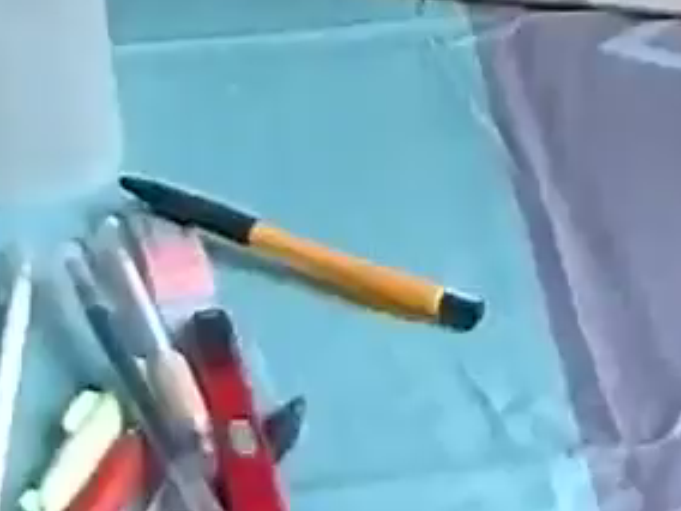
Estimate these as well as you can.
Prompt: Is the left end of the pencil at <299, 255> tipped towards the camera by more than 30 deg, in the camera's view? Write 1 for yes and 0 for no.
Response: 0

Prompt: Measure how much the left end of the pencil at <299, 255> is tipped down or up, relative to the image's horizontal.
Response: 22 deg up

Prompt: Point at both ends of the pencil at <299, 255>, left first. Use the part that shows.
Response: <123, 181> and <478, 323>

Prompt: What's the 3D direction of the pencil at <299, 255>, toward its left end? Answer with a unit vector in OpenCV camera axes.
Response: (-0.88, -0.35, 0.34)

